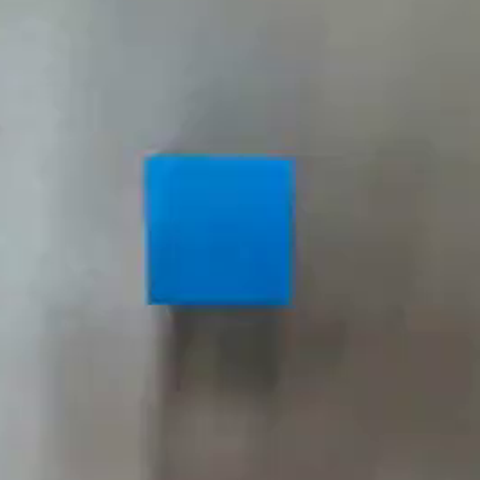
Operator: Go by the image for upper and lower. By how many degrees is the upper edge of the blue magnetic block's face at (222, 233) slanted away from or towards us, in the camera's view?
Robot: 1° towards us
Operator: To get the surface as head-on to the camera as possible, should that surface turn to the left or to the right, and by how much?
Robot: Turn it 2° to the left
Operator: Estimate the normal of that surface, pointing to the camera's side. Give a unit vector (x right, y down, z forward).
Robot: [0.06, 0.03, -1.00]
